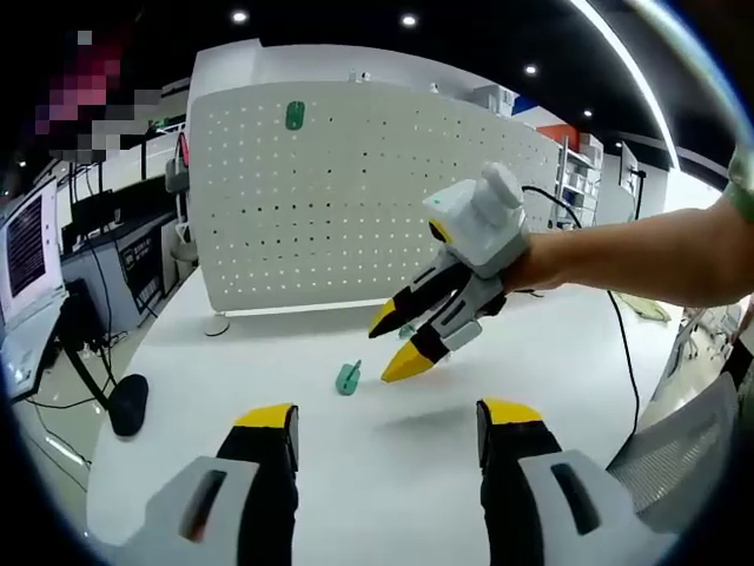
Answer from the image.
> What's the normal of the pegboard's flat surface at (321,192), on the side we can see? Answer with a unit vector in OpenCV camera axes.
[0.26, 0.44, -0.86]
